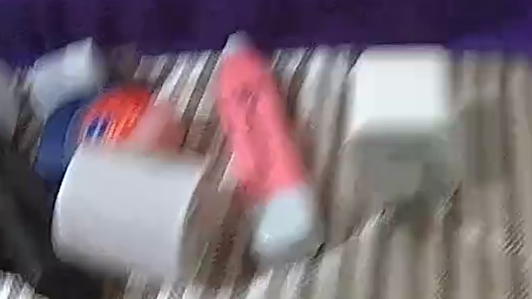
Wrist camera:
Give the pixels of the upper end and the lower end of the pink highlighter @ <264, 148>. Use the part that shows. <232, 36> and <297, 259>
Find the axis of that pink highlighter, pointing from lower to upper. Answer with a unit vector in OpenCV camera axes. x=-0.20, y=-0.66, z=0.72
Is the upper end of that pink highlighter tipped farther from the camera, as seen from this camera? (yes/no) Yes
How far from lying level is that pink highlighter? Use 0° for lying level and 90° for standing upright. 0°
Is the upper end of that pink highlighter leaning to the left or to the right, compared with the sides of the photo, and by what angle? Left by 16°
